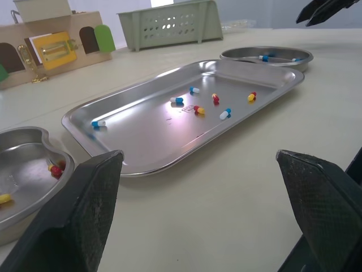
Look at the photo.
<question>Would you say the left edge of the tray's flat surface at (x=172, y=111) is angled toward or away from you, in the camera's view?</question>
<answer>Away from me</answer>
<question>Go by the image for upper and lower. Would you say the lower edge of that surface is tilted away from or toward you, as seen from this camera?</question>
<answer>Toward me</answer>
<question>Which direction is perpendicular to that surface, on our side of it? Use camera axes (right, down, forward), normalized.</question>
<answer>[-0.12, -0.84, -0.53]</answer>
